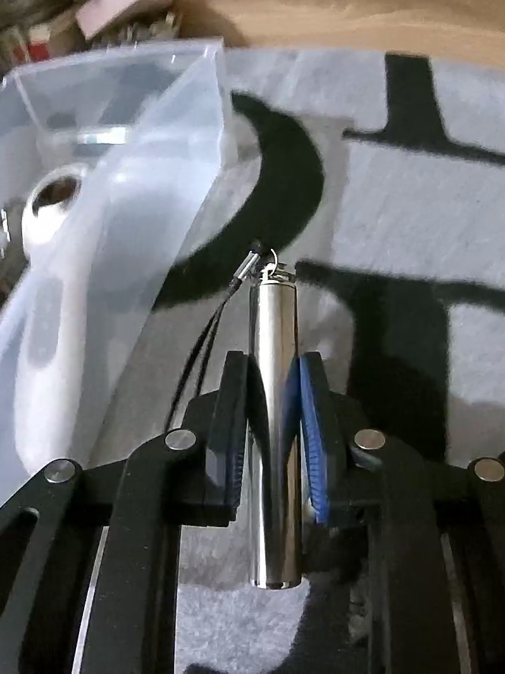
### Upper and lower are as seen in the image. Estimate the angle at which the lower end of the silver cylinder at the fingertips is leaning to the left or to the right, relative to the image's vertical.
Right by 2 degrees

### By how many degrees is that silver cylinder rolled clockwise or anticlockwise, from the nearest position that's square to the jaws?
Anticlockwise by 2 degrees

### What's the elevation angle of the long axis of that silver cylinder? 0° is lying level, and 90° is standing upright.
10 degrees

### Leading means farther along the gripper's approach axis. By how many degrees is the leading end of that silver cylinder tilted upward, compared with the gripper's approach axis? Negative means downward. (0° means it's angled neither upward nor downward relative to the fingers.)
47

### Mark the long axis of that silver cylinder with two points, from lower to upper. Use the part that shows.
(280, 588) and (270, 265)

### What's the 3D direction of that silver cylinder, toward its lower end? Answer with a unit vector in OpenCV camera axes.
x=0.01, y=0.95, z=-0.31

